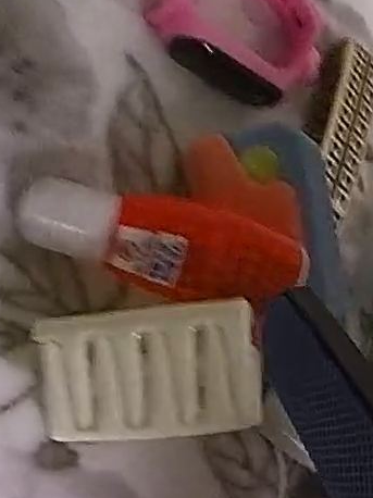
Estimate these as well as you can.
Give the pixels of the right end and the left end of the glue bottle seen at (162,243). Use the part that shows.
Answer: (304,278) and (19,204)
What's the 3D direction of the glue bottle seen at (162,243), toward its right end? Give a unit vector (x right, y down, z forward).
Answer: x=0.96, y=0.25, z=0.10
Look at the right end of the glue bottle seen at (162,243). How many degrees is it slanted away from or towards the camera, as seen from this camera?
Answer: 4 deg away from the camera.
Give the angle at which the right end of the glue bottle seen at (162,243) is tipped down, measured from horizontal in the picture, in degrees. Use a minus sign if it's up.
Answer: 14
